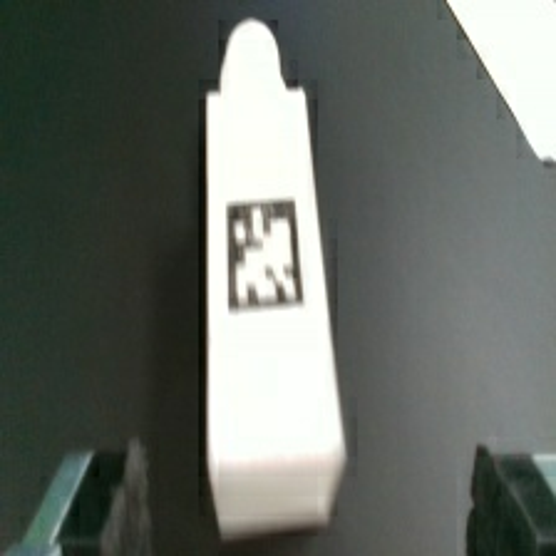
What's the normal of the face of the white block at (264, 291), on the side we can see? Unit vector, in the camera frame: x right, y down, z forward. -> [0.03, -0.54, -0.84]
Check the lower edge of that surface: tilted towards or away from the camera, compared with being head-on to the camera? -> towards
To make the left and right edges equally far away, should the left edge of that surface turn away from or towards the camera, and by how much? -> 0 degrees
